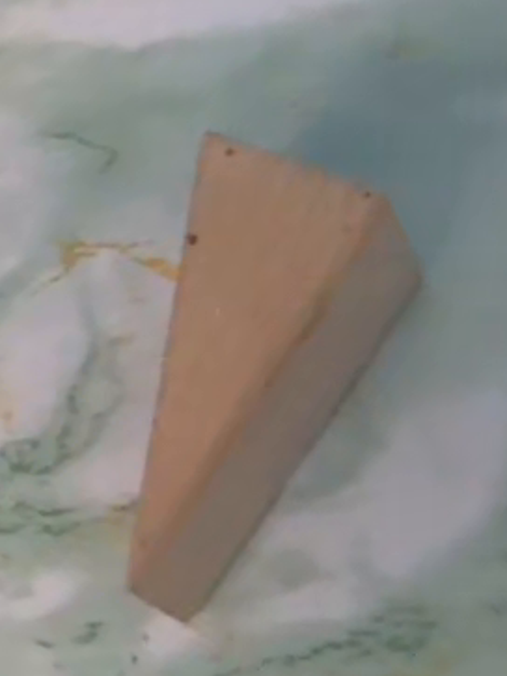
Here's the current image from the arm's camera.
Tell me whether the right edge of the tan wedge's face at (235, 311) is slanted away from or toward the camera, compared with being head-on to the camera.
toward
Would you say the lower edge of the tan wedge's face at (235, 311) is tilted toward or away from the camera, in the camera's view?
toward
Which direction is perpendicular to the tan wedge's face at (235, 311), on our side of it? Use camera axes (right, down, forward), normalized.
(-0.18, -0.30, -0.94)
